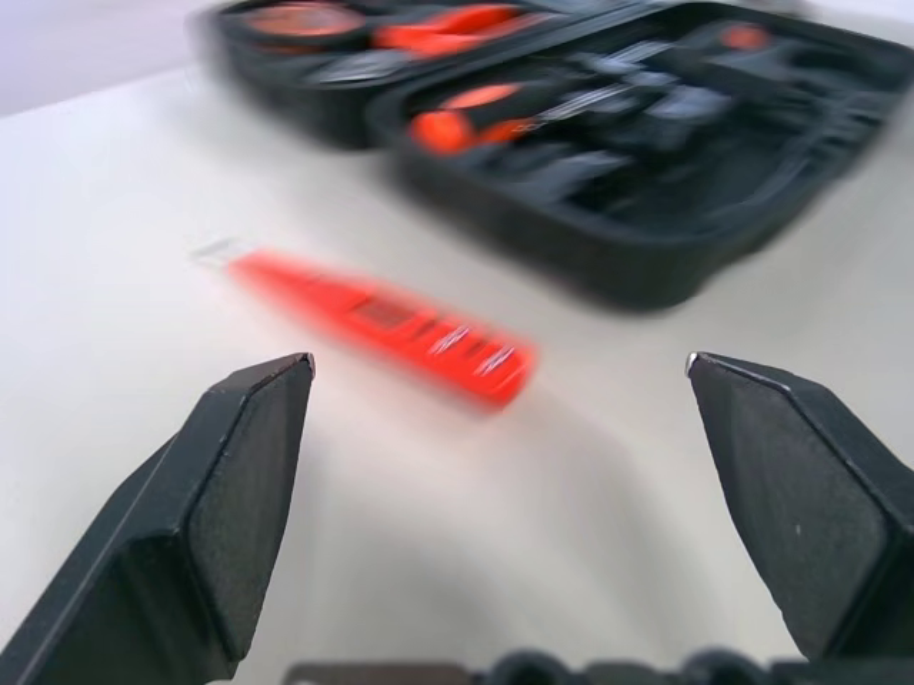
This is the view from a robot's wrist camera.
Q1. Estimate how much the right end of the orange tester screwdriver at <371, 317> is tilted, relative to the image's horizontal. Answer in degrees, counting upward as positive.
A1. -22

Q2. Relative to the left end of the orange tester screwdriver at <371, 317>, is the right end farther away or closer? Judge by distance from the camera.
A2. Closer

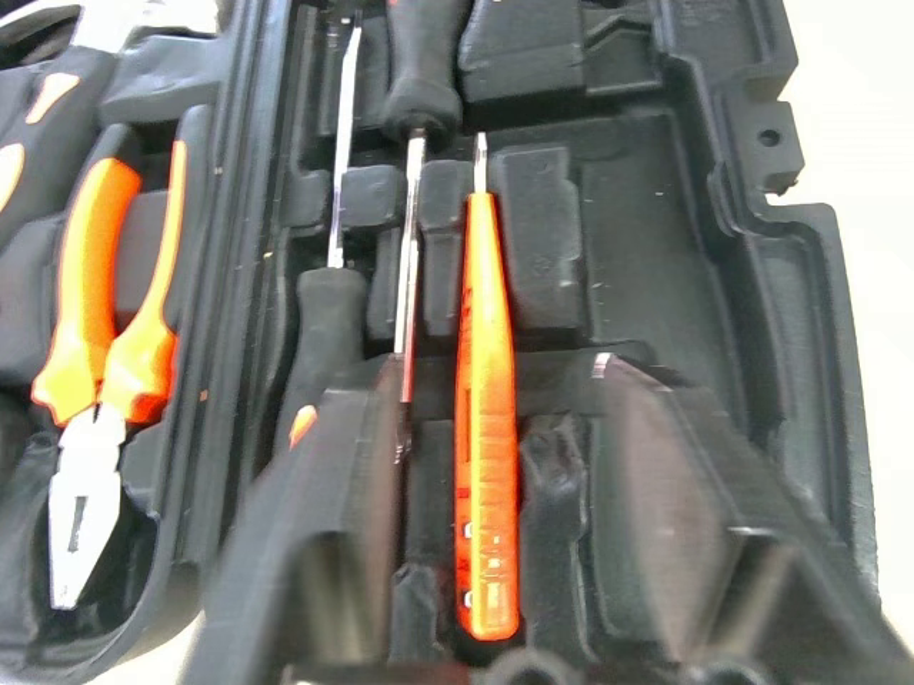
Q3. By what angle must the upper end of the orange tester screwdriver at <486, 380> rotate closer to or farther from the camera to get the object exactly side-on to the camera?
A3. Turn it 16° closer to the camera

